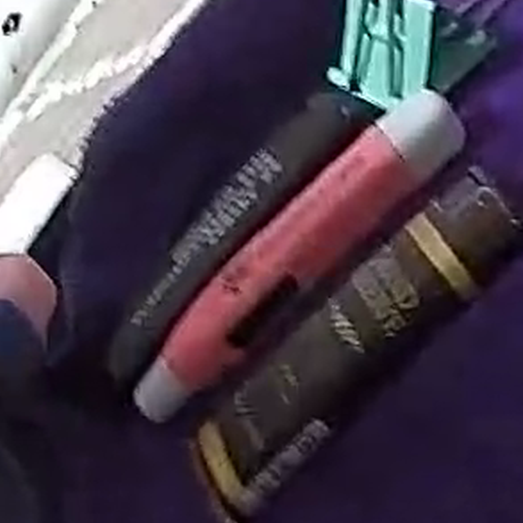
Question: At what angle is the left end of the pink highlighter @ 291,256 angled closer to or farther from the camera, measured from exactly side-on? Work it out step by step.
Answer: Ends: left 141,414; right 454,108
Axis, right to left (right, down, forward): (-0.74, 0.66, 0.13)
Result: farther from the camera by 6 degrees

